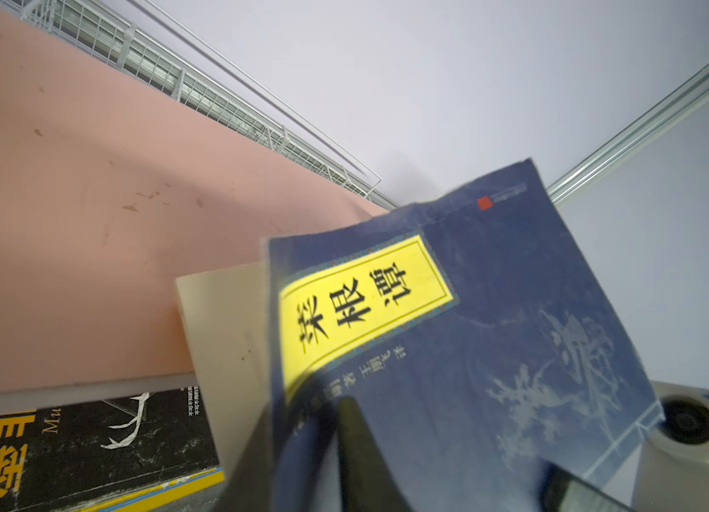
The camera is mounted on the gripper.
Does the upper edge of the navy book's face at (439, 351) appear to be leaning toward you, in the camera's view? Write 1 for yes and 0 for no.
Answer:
0
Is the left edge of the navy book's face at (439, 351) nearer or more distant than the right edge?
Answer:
Nearer.
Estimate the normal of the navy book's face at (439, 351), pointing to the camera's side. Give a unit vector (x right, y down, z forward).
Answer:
(0.45, -0.39, -0.80)
